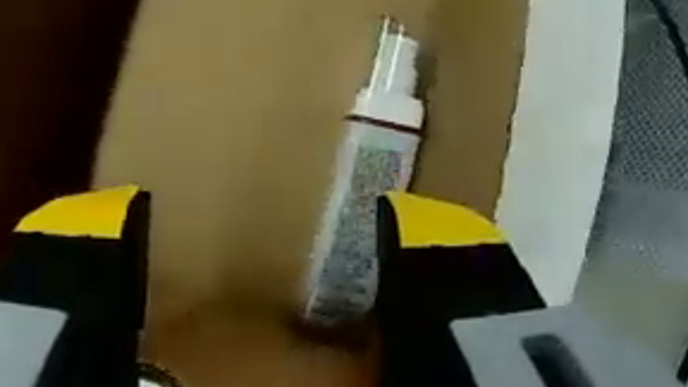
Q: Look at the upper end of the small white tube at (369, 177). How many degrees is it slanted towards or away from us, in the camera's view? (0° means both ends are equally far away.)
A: 1° towards us
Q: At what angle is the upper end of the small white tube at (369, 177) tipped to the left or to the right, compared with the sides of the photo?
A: 16° to the right
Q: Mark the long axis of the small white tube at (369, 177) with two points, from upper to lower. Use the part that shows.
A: (408, 24) and (320, 327)
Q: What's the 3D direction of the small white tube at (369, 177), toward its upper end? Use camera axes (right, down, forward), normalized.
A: [0.27, -0.96, -0.06]
